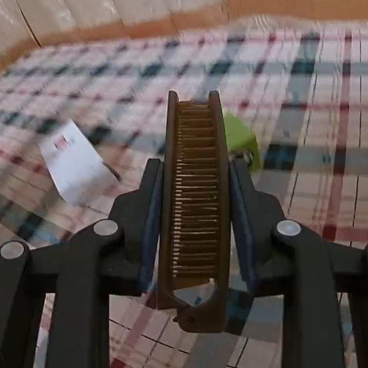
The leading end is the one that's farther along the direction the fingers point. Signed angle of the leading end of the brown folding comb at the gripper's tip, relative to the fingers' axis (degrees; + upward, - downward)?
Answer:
35
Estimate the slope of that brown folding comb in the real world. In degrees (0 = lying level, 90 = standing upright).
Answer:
14°
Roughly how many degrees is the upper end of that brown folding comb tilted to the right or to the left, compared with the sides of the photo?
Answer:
3° right
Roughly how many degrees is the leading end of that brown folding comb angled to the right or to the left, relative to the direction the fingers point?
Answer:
3° right
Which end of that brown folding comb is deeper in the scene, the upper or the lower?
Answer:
upper
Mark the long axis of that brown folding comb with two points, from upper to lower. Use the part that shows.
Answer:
x=199, y=91 and x=187, y=332
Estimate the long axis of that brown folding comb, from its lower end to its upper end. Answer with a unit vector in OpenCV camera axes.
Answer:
(0.06, -0.92, 0.38)
